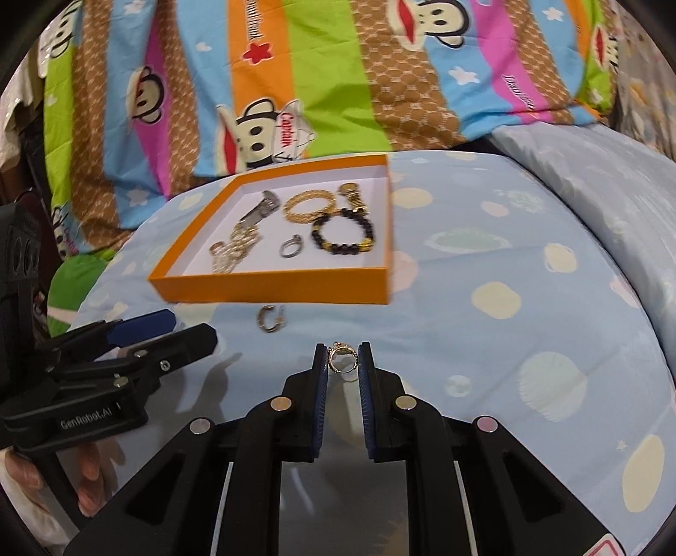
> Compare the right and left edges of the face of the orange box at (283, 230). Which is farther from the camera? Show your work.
Normal (right, down, forward): [-0.18, -0.69, -0.70]
Result: The left edge.
